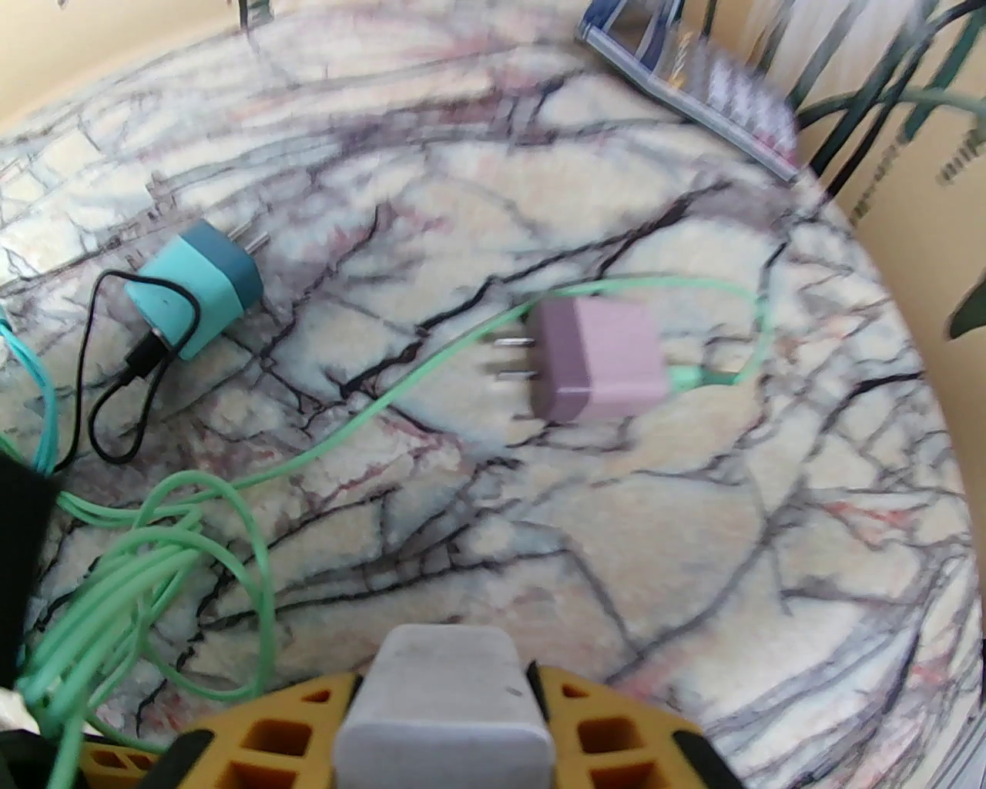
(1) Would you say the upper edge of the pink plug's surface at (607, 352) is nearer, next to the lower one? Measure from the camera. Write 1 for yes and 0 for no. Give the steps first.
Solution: Normal (right, down, forward): x=0.17, y=-0.36, z=-0.92
Result: 0
